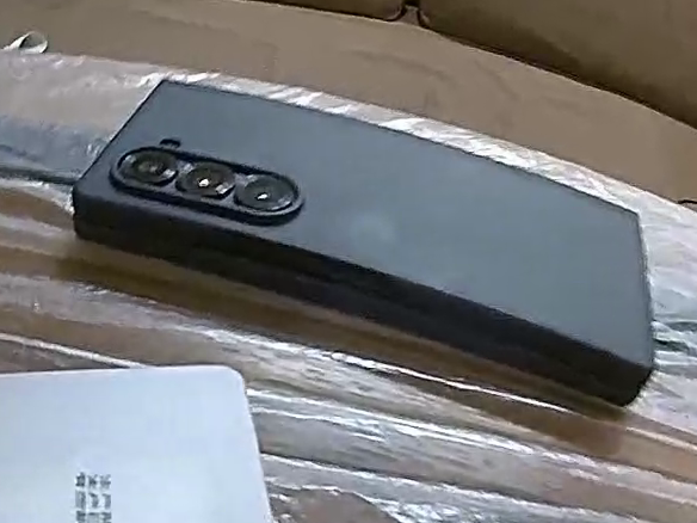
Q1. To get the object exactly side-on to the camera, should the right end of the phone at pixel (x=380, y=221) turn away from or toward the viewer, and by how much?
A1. 0°.

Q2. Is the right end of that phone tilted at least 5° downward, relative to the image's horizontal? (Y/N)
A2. Y

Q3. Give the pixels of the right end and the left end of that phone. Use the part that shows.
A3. (x=666, y=327) and (x=82, y=147)

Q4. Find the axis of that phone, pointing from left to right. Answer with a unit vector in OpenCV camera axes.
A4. (0.96, 0.28, -0.02)

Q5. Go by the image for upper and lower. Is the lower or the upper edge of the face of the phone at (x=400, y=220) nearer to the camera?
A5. Lower.

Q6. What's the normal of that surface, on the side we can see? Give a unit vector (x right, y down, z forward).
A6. (0.20, -0.75, -0.62)

